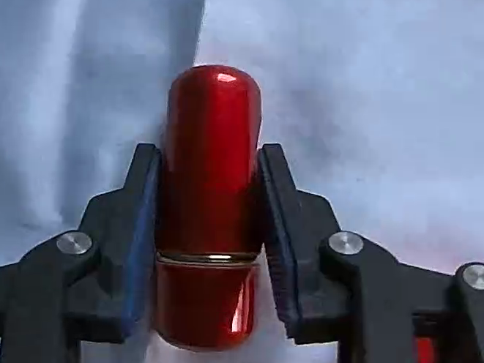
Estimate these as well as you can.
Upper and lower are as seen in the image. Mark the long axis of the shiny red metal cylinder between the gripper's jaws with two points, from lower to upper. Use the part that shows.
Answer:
(198,349) and (215,65)
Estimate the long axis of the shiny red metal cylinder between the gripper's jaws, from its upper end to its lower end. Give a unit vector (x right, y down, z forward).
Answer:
[-0.04, 0.99, -0.12]
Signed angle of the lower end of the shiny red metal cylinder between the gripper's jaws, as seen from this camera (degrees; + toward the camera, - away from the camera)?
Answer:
3
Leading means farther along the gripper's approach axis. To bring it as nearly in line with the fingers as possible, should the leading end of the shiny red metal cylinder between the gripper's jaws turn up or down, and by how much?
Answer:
Turn it down by 50 deg.
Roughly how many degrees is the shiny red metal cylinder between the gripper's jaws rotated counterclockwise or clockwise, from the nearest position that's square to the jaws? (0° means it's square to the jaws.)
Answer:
Clockwise by 4 deg.
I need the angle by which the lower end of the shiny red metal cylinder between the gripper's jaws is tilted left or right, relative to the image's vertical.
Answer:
Left by 3 deg.
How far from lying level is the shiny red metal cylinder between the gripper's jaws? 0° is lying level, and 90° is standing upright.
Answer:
3 deg.
